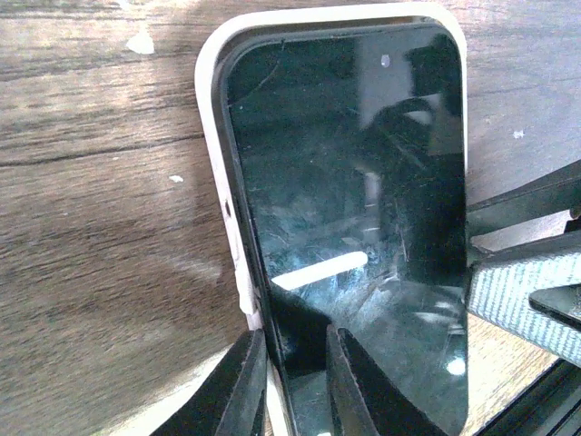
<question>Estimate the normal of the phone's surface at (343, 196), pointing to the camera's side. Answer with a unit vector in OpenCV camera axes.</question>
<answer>x=0.44, y=0.17, z=-0.88</answer>
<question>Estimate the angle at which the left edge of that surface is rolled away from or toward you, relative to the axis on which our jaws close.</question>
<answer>toward by 27°</answer>
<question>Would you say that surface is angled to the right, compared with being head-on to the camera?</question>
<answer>yes</answer>
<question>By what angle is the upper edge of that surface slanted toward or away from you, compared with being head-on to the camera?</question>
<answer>toward by 9°</answer>
